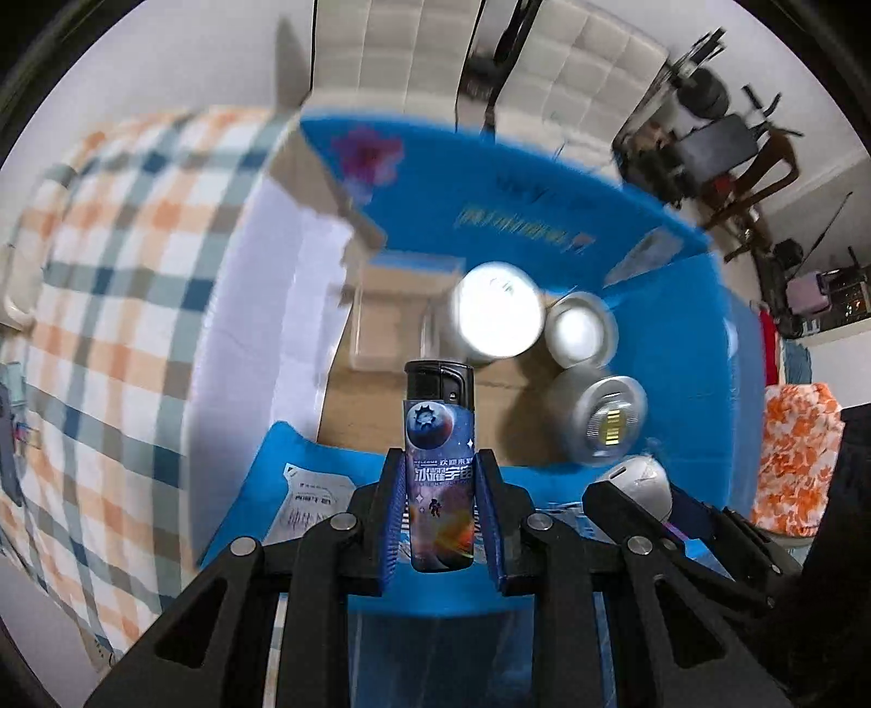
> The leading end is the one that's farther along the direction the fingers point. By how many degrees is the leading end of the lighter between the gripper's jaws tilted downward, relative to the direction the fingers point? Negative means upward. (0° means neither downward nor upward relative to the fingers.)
-62
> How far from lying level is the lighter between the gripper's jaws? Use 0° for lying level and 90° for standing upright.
4°
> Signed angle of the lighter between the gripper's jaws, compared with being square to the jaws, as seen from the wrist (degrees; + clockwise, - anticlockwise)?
1
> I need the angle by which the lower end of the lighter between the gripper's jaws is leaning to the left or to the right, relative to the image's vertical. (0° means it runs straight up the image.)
1° left
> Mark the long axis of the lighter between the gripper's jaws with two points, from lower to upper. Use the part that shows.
(438, 573) and (442, 359)
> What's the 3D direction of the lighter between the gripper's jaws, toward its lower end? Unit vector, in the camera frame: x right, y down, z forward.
[-0.02, 0.96, -0.27]
